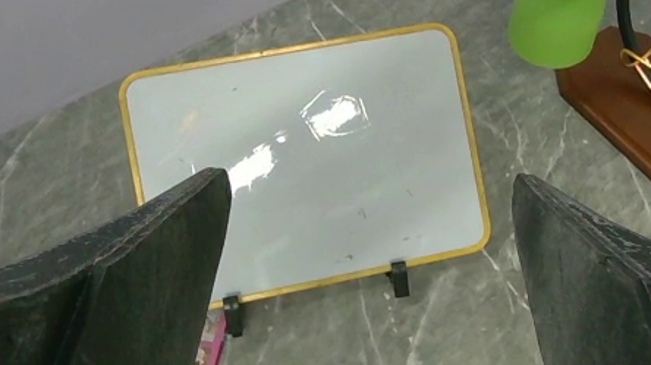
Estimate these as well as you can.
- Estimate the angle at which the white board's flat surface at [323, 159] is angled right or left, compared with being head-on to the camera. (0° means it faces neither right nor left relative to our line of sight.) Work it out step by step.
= Normal (right, down, forward): x=0.04, y=0.08, z=-1.00
Result: 2° right
